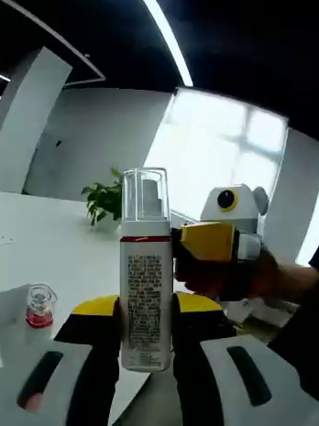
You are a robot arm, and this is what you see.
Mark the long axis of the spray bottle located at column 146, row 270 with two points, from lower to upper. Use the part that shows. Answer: column 146, row 371 and column 144, row 168
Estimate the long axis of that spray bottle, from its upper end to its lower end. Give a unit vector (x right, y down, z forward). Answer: (0.03, 0.98, -0.22)
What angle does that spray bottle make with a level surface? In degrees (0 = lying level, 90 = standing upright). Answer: 60 deg
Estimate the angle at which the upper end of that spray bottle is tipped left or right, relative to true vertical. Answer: 26 deg left
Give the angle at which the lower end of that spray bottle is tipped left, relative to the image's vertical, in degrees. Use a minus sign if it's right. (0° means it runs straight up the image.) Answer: 0
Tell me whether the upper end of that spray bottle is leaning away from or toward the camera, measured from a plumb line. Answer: away
